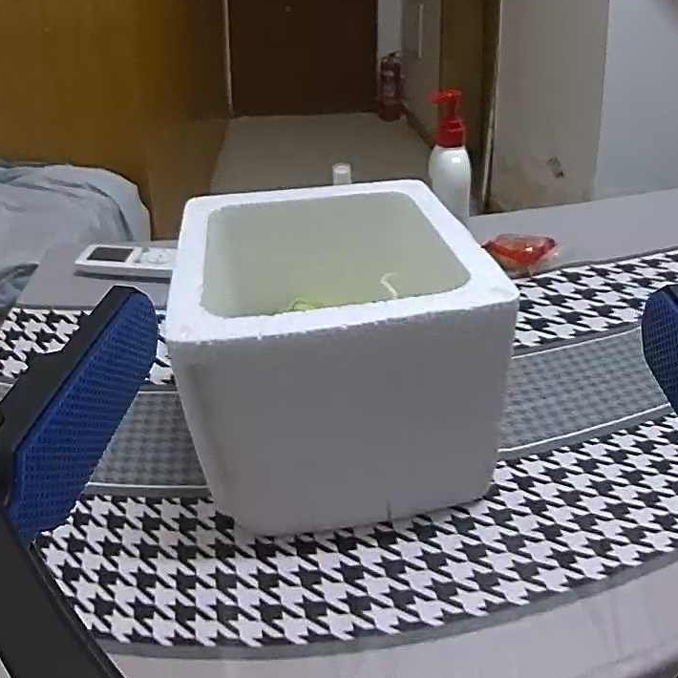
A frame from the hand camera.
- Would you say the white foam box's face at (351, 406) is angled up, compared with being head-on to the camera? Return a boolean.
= false
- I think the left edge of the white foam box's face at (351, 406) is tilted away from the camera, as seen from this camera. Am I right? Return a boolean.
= false
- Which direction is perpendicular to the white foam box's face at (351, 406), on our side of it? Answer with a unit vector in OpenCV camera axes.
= (0.18, 0.57, -0.80)
